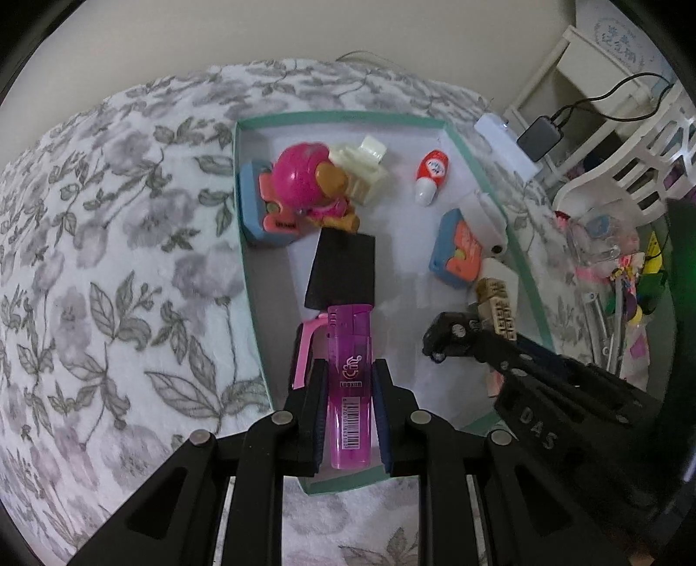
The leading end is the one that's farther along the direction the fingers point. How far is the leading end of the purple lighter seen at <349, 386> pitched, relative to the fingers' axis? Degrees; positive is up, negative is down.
68
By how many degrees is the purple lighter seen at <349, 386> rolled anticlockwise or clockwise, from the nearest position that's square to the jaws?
2 degrees anticlockwise
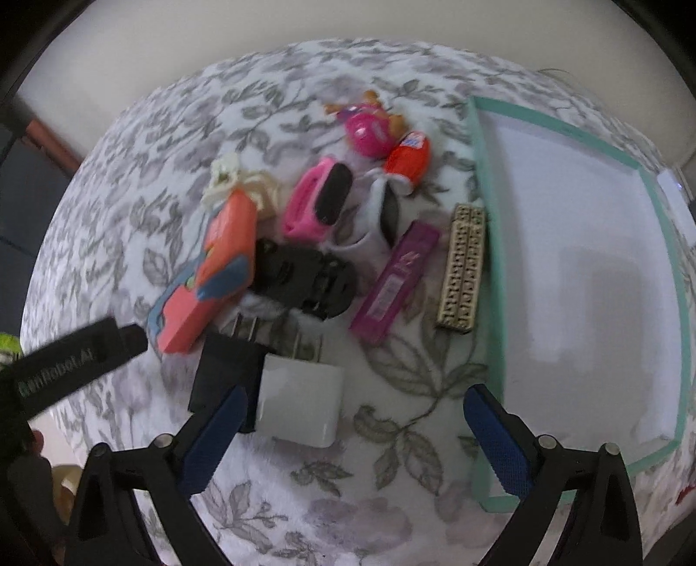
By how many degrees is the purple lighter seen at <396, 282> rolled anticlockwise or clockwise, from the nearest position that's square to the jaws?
33 degrees clockwise
